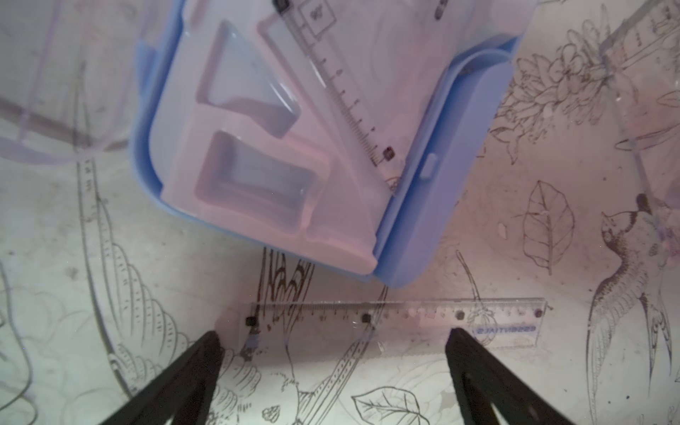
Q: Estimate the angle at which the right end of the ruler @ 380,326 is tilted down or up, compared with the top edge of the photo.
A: up by 2°
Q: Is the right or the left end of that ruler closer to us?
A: the left end
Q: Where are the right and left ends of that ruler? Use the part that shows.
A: 552,319 and 237,332
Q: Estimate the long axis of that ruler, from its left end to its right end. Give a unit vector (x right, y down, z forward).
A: (0.97, 0.07, 0.25)
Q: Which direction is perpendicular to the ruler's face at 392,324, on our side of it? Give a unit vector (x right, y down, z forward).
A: (0.23, 0.20, -0.95)
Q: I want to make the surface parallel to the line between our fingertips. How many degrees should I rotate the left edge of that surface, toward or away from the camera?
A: turn it away from the camera by 12°
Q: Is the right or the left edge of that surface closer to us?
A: the left edge
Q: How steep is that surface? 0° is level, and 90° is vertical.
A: 0°
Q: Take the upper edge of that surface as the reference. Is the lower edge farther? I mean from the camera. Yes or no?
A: yes
